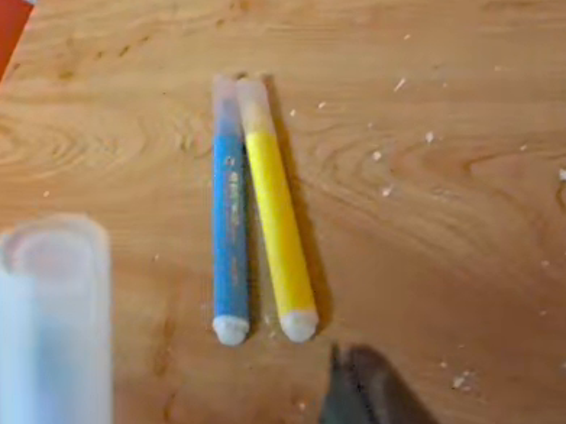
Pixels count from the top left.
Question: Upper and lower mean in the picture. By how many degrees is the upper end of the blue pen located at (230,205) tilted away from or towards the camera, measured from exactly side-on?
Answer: away from the camera by 35 degrees

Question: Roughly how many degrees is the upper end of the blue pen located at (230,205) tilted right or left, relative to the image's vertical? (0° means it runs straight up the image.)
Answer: left by 1 degree

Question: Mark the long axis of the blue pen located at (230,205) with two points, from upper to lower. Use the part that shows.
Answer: (227,77) and (233,345)

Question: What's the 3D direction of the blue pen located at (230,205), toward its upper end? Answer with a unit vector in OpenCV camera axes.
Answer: x=-0.03, y=-0.82, z=0.57

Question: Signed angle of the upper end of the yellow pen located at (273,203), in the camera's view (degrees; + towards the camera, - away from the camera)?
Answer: -43

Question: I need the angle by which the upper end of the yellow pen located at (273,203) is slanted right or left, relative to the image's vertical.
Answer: left by 12 degrees

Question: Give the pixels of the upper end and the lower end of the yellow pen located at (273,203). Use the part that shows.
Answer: (247,76) and (302,341)

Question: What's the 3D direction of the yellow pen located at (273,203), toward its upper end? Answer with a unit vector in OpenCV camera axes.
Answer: x=-0.15, y=-0.73, z=0.66

